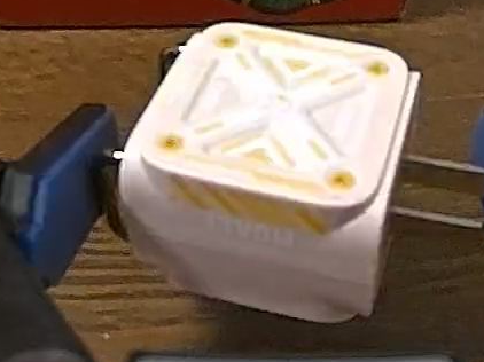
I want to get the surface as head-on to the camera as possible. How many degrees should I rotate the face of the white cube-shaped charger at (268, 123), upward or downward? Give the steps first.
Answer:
Normal (right, down, forward): [-0.02, -0.67, -0.74]
Result: Turn it down by 46 degrees.
